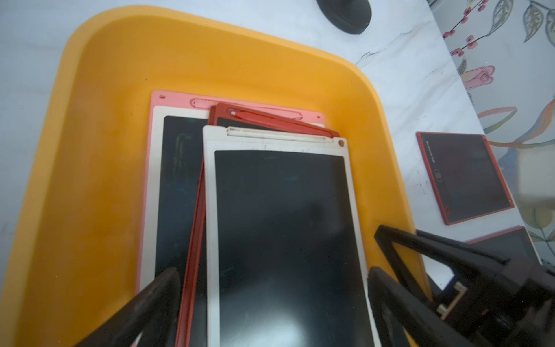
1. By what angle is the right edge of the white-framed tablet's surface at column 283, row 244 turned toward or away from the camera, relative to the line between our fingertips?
22 degrees away from the camera
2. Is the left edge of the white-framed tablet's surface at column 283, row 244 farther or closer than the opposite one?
closer
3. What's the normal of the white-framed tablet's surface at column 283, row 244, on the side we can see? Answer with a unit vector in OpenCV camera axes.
x=0.38, y=-0.22, z=-0.90
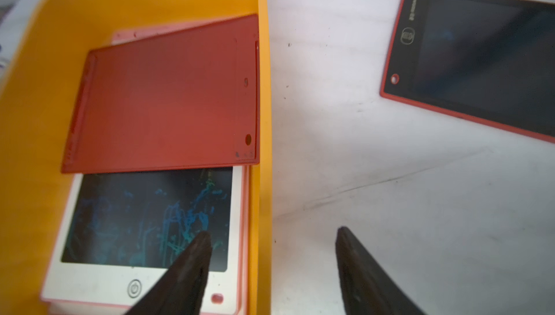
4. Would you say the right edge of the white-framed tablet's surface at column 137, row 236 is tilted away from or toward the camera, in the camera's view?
toward the camera
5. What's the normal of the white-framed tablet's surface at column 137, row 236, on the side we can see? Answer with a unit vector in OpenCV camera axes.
x=-0.13, y=-0.16, z=-0.98
